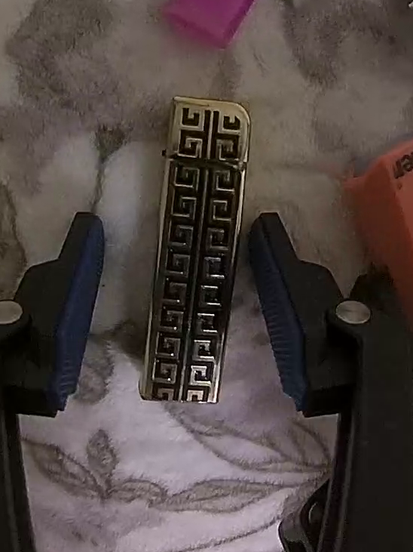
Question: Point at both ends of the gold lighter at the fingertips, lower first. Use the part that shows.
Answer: (x=174, y=404) and (x=218, y=100)

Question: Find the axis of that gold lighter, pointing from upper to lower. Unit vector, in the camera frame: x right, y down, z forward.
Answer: x=-0.13, y=0.97, z=0.21

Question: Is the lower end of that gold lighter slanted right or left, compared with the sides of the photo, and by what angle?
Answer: left by 8°

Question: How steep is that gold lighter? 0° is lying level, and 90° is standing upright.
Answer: 2°

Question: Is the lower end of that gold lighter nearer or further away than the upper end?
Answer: further away

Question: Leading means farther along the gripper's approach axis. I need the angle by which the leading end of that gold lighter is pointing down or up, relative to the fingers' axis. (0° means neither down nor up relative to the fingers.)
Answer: up by 67°

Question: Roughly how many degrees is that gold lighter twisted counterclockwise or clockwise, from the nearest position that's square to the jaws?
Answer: clockwise by 8°

